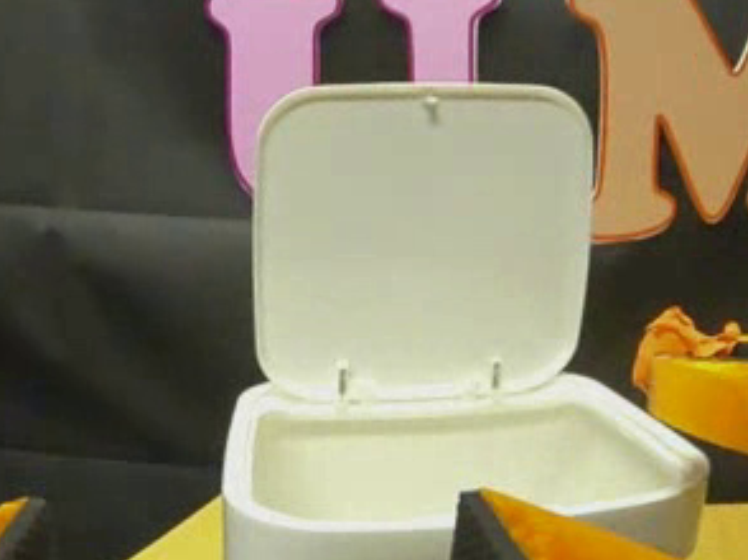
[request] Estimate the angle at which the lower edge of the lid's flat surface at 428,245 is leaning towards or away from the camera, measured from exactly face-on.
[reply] Away from the camera by 15 degrees.
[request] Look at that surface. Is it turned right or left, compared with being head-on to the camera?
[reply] Right.
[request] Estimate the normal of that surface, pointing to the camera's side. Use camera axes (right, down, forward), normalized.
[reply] (0.13, 0.30, -0.94)
